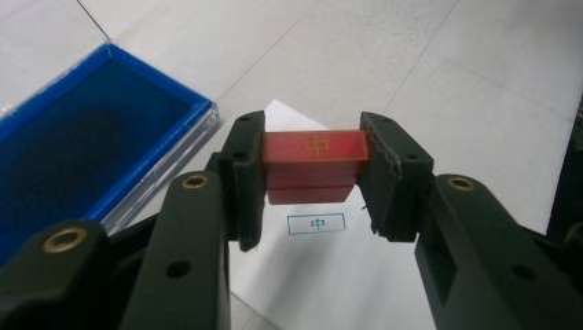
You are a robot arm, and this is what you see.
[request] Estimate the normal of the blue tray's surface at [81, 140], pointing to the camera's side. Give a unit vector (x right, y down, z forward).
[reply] x=0.05, y=-0.45, z=-0.89
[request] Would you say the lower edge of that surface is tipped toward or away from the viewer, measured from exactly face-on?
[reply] toward the viewer
